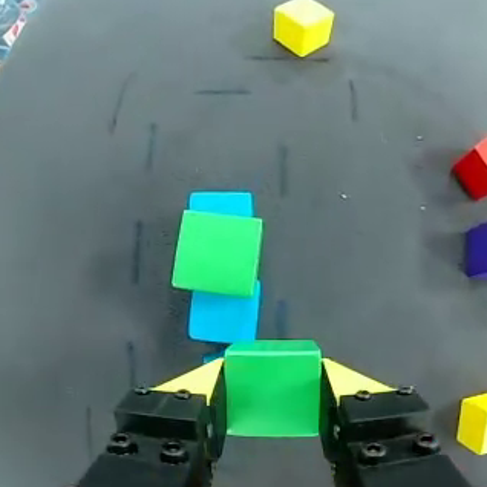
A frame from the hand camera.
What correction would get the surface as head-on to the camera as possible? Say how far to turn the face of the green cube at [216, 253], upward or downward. turn it down by 10°
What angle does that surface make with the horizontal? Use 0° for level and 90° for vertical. 1°
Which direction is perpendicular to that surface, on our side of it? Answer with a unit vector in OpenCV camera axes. [-0.06, -0.20, -0.98]
